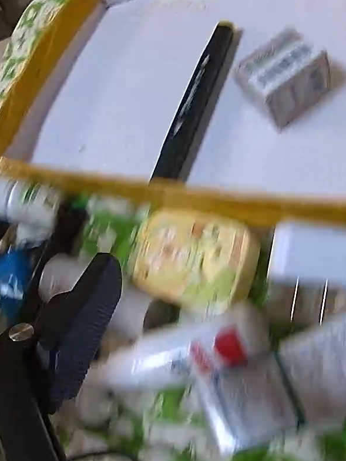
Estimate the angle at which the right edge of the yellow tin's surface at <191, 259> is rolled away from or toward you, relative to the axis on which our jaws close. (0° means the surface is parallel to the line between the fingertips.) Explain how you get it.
Normal (right, down, forward): [-0.48, -0.28, -0.83]
Line between the fingertips: [0.99, 0.02, -0.16]
Result: Toward by 21°
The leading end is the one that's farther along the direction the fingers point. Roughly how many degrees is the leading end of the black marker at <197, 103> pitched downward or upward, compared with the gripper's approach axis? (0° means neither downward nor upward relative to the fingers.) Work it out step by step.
Ends: upper <230, 23>; lower <165, 185>
Axis, lower to upper (right, down, forward): [0.33, -0.93, 0.16]
Fingers: [0.15, -0.42, 0.89]
Result: Up by 53°
